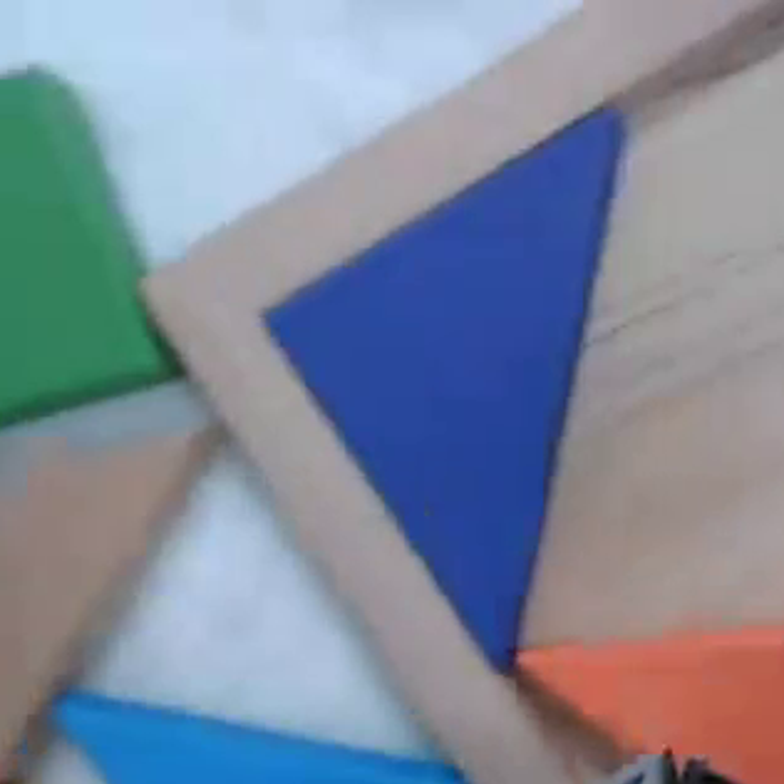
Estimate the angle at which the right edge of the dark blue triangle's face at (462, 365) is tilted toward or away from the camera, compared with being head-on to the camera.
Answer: 11 deg toward
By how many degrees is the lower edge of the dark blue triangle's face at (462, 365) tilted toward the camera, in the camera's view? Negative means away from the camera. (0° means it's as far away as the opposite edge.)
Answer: 5
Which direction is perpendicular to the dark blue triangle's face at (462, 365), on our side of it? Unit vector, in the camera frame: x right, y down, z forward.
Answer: x=-0.25, y=-0.07, z=-0.96
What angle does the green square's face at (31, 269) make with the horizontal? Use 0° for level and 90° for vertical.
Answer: 2 deg
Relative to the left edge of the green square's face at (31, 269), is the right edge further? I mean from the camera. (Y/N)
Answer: N
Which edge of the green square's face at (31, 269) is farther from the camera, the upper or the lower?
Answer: upper
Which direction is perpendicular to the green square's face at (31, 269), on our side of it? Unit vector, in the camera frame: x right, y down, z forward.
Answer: x=-0.26, y=-0.07, z=-0.96
